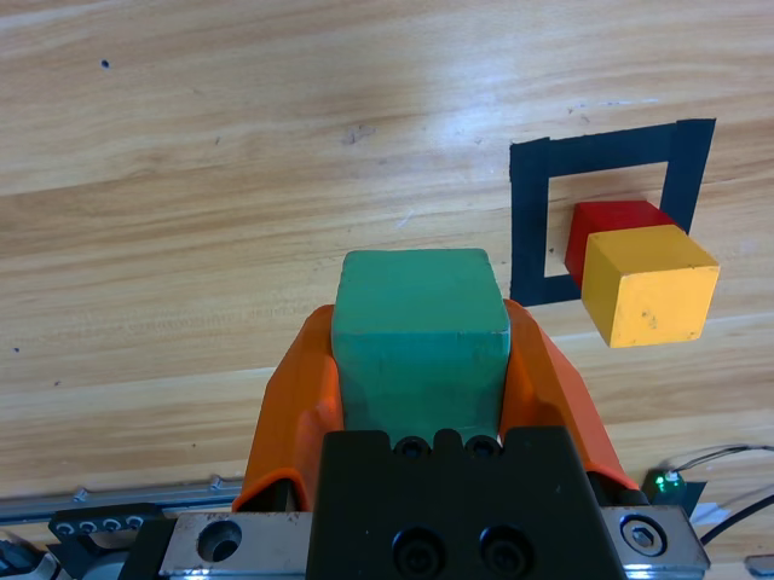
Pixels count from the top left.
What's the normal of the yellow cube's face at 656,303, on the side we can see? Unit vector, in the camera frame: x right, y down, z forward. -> [-0.01, 0.53, -0.85]
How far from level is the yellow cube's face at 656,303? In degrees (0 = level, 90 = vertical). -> 1°
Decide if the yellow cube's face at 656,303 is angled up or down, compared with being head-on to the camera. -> Down
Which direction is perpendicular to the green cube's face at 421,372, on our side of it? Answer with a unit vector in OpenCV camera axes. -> [-0.02, 0.52, -0.85]
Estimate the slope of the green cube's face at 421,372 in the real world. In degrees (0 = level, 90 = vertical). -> 2°
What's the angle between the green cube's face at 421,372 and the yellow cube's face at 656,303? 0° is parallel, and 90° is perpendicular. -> 1°
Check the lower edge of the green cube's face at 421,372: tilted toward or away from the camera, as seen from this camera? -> Away
